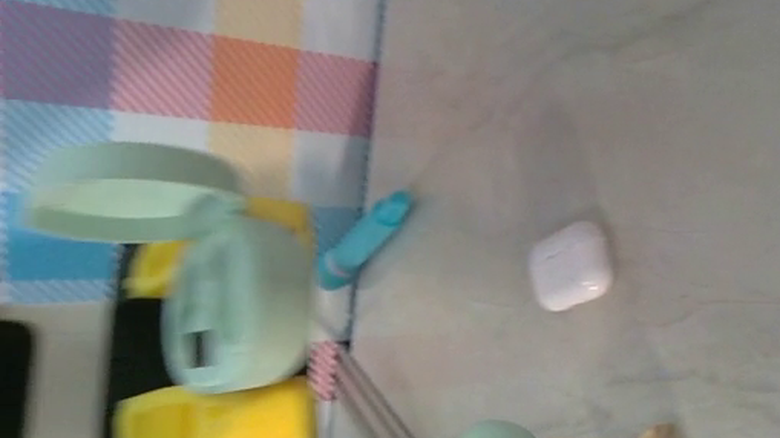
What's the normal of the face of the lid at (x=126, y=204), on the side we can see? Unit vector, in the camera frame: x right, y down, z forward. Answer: [0.02, 0.96, -0.28]
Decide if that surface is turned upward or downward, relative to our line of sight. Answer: down
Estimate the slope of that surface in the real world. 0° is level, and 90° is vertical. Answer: 87°
